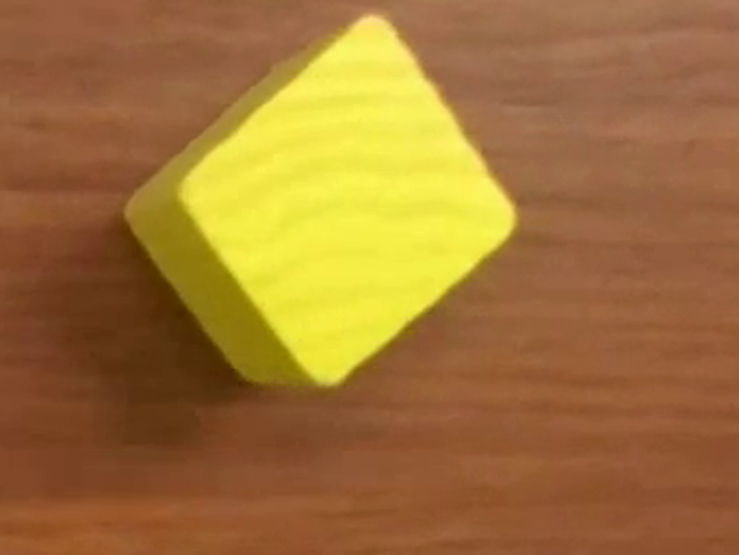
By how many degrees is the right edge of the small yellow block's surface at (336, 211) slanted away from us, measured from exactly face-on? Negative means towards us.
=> 18
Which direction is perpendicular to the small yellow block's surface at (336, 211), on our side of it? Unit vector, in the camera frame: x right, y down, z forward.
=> [0.33, -0.01, -0.94]
